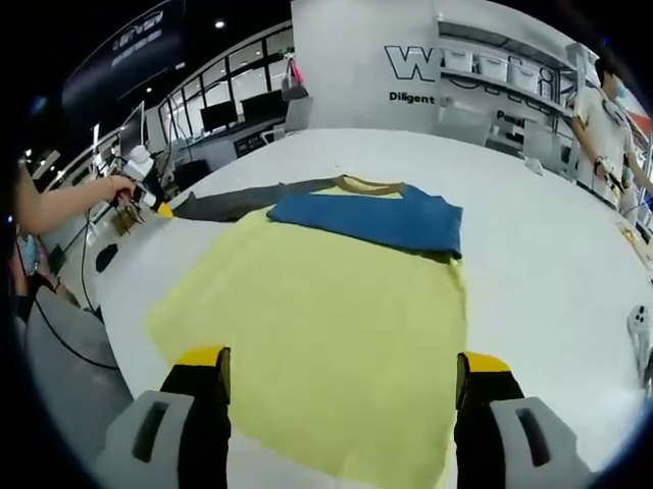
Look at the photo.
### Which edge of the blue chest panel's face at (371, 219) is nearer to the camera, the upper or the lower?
lower

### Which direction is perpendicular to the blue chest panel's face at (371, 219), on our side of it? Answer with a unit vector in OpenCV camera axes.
[-0.12, -0.76, -0.64]

